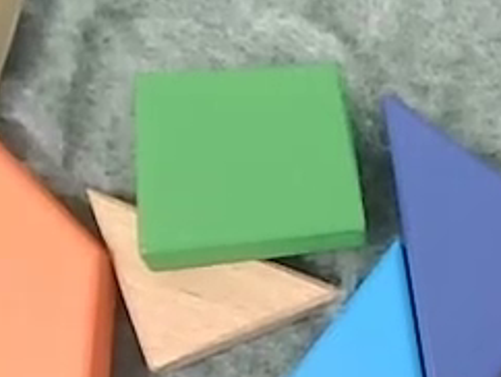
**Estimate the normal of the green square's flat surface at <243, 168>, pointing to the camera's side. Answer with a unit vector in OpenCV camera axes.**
(-0.18, -0.39, -0.90)

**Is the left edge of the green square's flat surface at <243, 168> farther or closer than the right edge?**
farther

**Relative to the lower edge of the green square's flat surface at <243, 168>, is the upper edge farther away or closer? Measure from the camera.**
farther away

